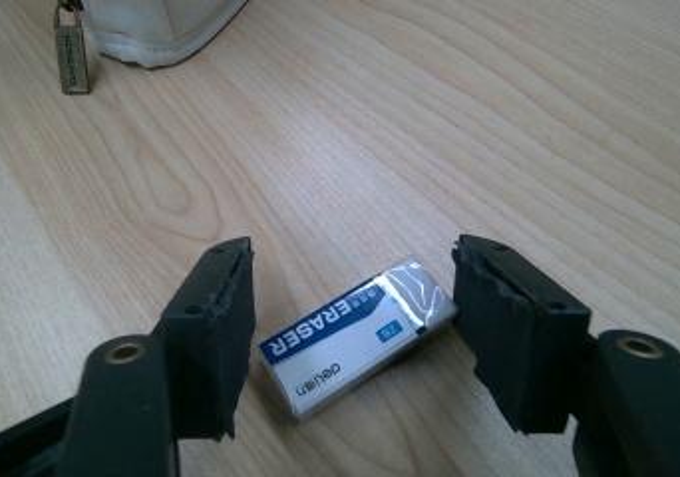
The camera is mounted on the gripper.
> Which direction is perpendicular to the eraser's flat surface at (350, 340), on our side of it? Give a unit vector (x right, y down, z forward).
(0.04, -0.43, -0.90)
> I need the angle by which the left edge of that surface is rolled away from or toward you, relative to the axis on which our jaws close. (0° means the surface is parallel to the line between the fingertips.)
1 degree away from me.
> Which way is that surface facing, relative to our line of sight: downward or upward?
Upward.
